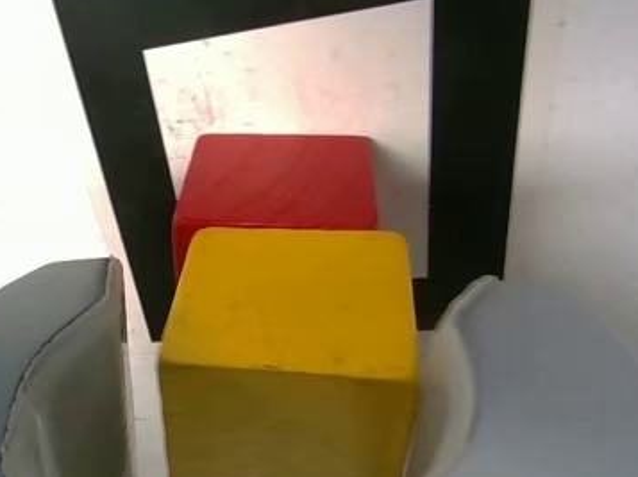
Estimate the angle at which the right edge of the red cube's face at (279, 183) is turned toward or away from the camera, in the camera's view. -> Away from the camera by 4 deg
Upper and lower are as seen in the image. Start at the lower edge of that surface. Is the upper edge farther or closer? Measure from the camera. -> Farther
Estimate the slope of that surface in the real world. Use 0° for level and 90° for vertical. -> 89 deg
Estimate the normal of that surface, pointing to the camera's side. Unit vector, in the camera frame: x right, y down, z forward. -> x=0.08, y=-0.82, z=-0.56
